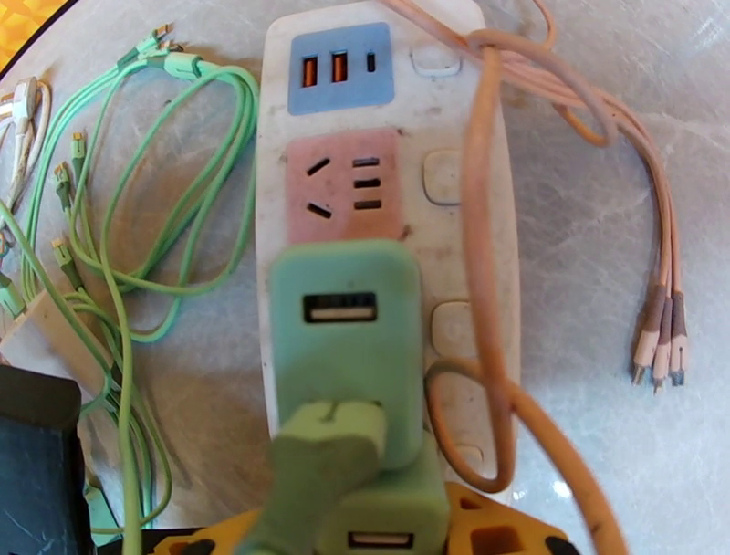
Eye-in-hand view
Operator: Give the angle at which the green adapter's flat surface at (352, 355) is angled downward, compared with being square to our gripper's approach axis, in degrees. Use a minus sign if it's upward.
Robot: -29
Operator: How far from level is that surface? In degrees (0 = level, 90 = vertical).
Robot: 13°
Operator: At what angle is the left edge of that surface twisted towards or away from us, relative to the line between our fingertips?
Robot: towards by 5°
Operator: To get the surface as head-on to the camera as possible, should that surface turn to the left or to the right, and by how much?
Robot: turn it left by 1°
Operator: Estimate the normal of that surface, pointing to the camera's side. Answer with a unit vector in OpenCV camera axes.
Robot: (0.05, -0.09, -1.00)
